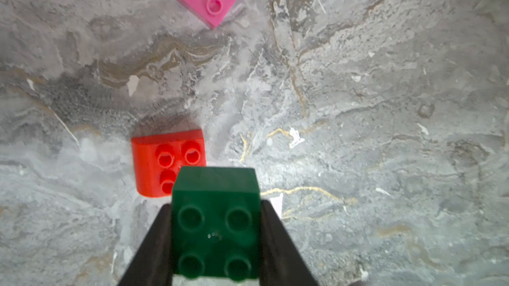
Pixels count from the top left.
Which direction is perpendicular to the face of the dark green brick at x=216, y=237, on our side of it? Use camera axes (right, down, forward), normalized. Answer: [0.13, 0.20, -0.97]
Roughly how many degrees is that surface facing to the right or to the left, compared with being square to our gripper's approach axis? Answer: 2 degrees left
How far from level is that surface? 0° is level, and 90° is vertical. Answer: 12 degrees
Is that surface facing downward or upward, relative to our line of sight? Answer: down
